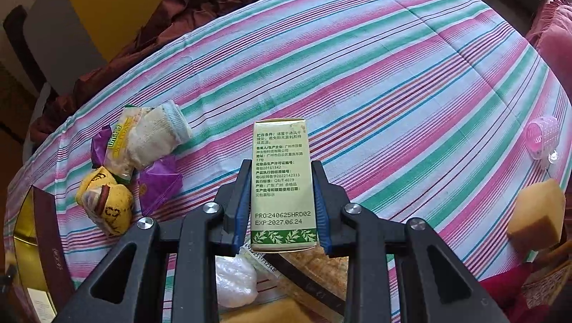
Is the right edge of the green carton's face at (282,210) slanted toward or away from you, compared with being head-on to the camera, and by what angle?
5 degrees toward
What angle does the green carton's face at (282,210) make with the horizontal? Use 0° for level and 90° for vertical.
7 degrees
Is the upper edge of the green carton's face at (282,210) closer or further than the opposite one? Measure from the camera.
further
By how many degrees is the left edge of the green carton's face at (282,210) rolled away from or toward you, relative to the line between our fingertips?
6 degrees away
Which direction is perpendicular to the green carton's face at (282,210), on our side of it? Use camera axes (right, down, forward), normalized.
[-0.08, -0.39, -0.92]
